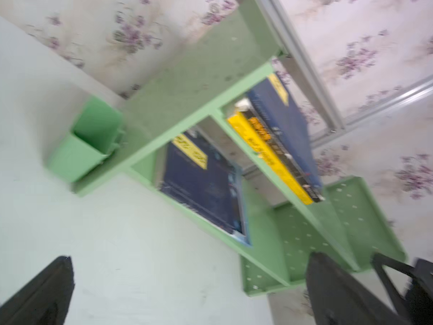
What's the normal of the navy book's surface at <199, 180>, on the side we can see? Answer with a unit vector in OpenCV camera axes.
(0.80, -0.38, -0.46)
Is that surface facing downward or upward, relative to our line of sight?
Up
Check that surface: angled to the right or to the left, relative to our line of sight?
Right
